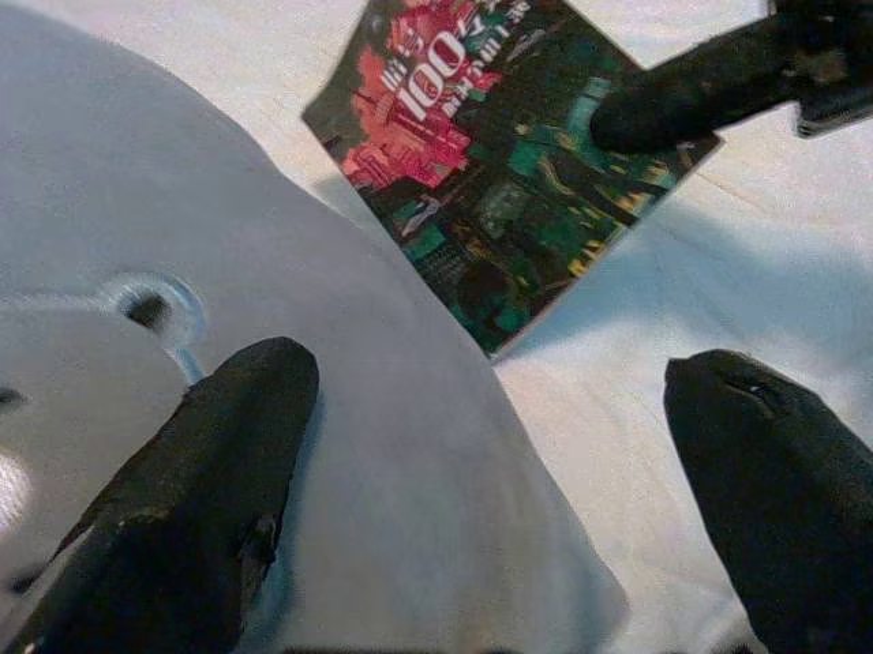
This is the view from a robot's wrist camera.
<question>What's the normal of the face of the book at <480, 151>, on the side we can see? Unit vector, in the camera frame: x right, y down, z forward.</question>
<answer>(-0.61, 0.12, -0.79)</answer>
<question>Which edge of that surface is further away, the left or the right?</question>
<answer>Left.</answer>
